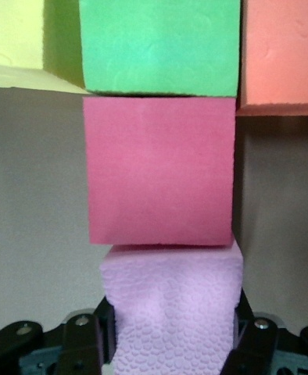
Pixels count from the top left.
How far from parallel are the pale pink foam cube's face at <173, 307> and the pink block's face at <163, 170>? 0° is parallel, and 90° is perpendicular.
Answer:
1 degree
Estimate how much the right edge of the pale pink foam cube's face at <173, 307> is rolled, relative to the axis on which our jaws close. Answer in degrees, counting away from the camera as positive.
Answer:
-1
